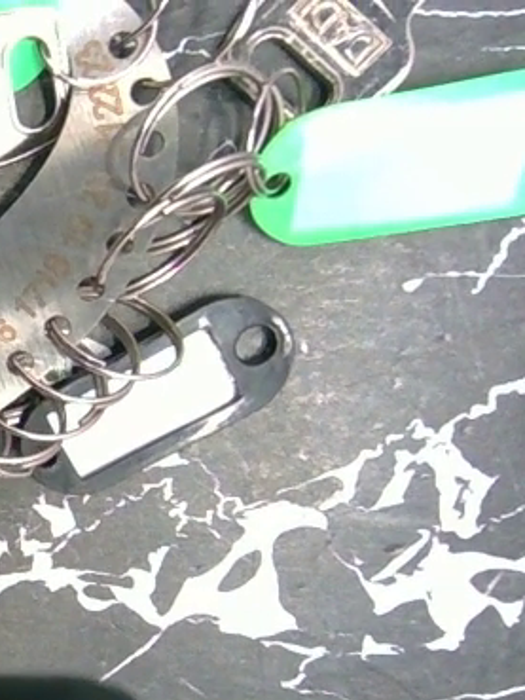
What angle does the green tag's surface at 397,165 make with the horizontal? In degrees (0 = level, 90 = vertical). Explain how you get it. Normal (right, down, forward): x=0.36, y=0.09, z=-0.93
Up: x=0.37, y=0.17, z=-0.92
Result: 5 deg
